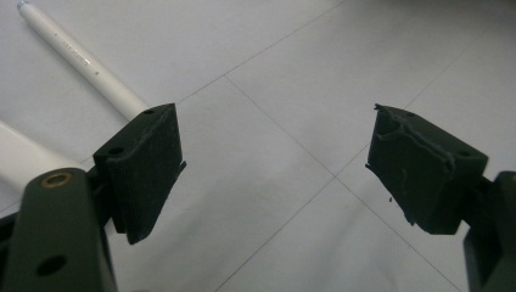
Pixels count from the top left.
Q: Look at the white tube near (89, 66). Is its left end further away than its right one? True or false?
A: True.
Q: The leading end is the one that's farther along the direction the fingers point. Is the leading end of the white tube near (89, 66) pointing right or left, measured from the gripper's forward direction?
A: Left.
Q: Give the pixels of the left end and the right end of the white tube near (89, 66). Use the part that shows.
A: (18, 2) and (140, 114)
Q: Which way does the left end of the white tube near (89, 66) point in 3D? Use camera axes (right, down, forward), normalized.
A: x=-0.74, y=-0.59, z=0.32
